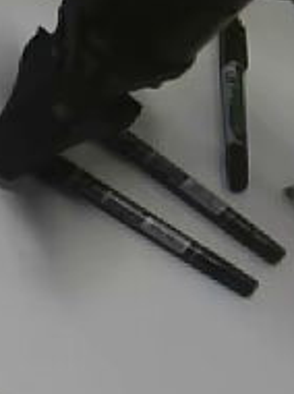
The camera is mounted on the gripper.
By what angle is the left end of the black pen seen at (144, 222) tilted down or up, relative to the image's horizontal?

up by 32°

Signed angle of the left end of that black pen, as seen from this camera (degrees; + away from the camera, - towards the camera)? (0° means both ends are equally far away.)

2

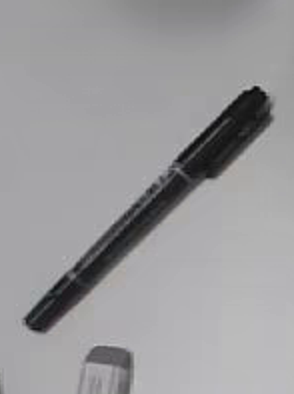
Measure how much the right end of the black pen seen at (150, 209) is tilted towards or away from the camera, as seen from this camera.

0°

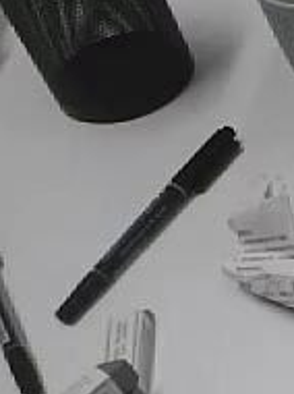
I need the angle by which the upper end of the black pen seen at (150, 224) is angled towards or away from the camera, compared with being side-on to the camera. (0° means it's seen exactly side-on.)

away from the camera by 27°

